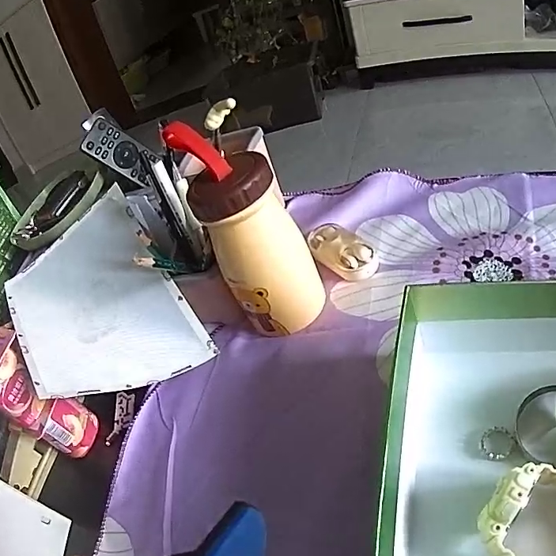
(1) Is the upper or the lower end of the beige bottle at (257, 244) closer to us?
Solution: Upper.
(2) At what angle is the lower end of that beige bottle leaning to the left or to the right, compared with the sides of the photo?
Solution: Right by 25°.
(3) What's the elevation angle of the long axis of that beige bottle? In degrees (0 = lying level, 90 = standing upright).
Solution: 84°.
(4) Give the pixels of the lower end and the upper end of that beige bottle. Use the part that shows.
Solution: (299, 331) and (218, 157)
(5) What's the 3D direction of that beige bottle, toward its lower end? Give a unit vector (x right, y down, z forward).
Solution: x=0.37, y=0.75, z=0.55
